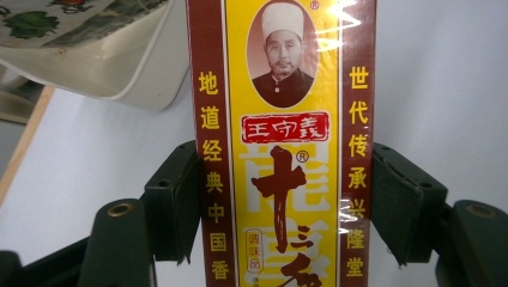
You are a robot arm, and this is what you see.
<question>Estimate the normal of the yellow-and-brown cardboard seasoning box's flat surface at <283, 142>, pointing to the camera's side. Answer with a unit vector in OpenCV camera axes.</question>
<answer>x=-0.03, y=0.16, z=-0.99</answer>
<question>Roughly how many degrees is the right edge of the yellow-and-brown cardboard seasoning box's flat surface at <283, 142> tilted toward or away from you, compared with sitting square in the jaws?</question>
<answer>1 degree toward me</answer>
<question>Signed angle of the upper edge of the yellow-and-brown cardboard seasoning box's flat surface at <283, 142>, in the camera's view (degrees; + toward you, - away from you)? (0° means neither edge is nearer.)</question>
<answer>9</answer>
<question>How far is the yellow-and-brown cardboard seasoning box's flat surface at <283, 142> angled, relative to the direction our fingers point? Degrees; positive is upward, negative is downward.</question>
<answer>9</answer>
